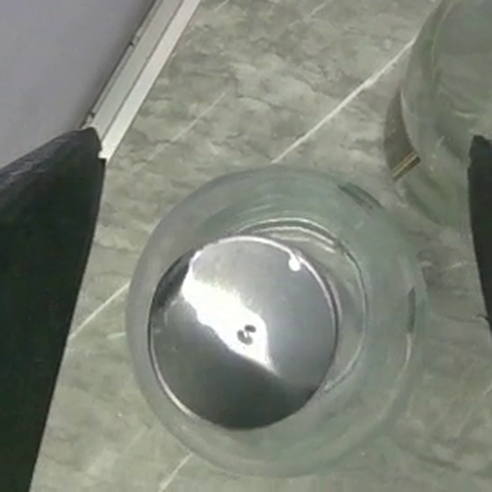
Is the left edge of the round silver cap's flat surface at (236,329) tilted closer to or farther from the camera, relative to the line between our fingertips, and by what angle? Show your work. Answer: Normal (right, down, forward): x=-0.06, y=-0.09, z=-0.99
Line between the fingertips: x=1.00, y=0.02, z=-0.09
Result: 2° closer to the camera.
